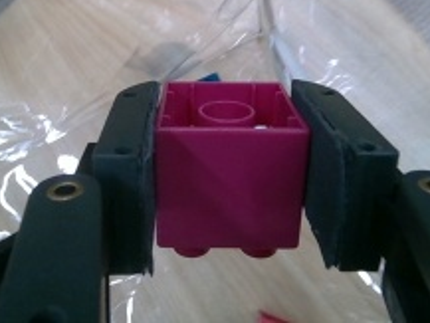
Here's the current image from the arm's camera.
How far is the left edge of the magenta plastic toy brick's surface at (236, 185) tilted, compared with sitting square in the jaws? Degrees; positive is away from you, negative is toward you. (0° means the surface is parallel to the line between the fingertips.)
1

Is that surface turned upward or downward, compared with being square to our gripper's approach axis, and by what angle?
3 degrees up.

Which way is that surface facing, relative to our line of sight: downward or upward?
Down.

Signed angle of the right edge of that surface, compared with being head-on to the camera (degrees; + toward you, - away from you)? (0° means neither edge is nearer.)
-6

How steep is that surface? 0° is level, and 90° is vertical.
38 degrees.

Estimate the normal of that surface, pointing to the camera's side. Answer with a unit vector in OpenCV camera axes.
x=0.05, y=0.42, z=-0.91

